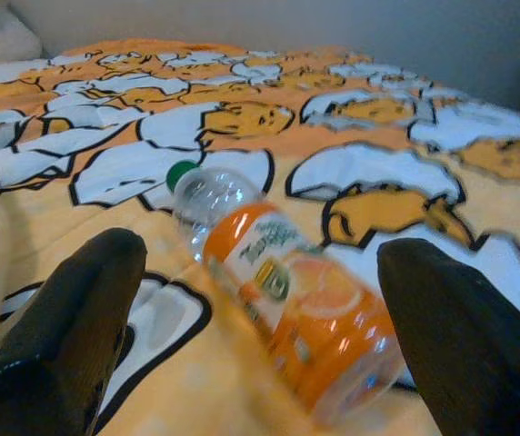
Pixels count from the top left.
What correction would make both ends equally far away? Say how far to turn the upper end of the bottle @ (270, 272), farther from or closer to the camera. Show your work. Ends: upper (173, 166); lower (382, 392)
Axis, lower to upper (right, down, forward): [-0.51, -0.47, 0.72]
Result: turn it closer to the camera by 46 deg
